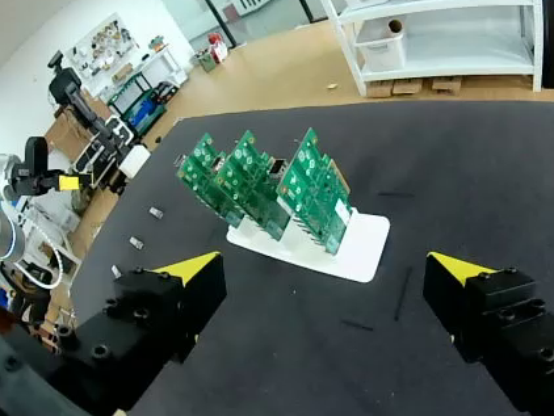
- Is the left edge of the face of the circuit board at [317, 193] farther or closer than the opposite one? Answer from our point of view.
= closer
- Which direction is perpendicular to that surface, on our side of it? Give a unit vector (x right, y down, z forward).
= (0.75, 0.15, -0.64)
